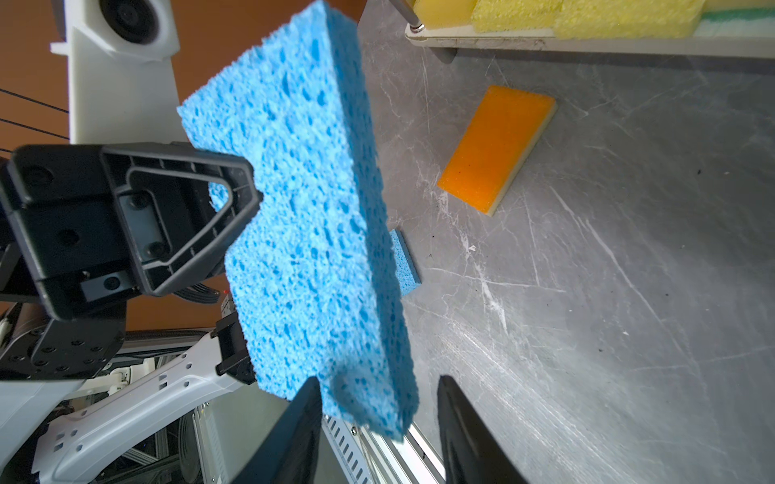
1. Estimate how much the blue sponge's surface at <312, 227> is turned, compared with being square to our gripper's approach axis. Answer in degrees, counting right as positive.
-30
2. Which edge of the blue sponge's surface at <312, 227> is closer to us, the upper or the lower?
upper
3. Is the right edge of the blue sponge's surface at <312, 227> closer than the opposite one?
yes
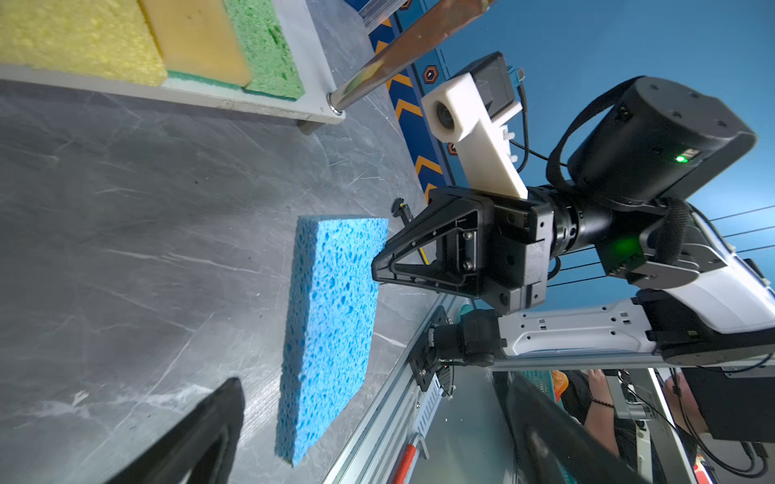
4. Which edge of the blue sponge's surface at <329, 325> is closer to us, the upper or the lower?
upper
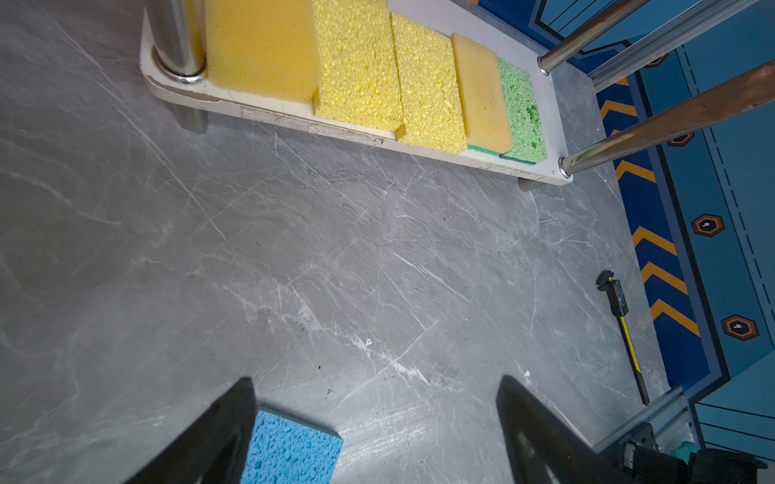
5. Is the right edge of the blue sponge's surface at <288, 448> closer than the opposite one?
no
